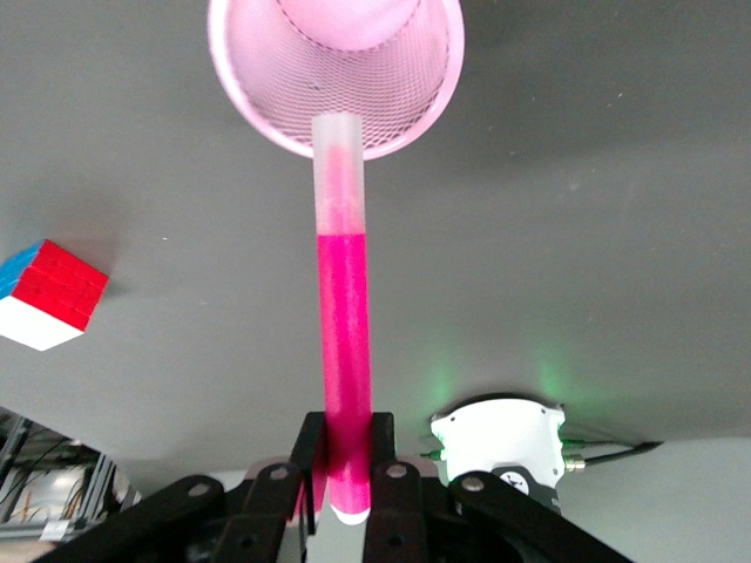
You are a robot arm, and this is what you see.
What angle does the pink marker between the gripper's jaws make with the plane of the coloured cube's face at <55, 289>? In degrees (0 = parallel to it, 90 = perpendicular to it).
19 degrees
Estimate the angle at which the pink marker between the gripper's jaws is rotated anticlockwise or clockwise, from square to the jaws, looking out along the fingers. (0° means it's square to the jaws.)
anticlockwise by 1 degree
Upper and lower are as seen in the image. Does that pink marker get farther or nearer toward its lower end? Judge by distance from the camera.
farther
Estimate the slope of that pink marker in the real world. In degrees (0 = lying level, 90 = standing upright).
45 degrees
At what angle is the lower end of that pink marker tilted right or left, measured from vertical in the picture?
right by 3 degrees
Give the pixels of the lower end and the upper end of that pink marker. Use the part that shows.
<354, 523> and <336, 114>
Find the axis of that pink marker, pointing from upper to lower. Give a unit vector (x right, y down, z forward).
x=0.04, y=0.99, z=0.10
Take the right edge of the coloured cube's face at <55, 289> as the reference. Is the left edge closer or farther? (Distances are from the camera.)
closer
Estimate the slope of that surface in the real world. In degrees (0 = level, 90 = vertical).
89 degrees
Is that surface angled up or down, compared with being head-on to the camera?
up
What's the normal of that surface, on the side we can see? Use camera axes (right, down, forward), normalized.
x=0.86, y=-0.31, z=-0.40
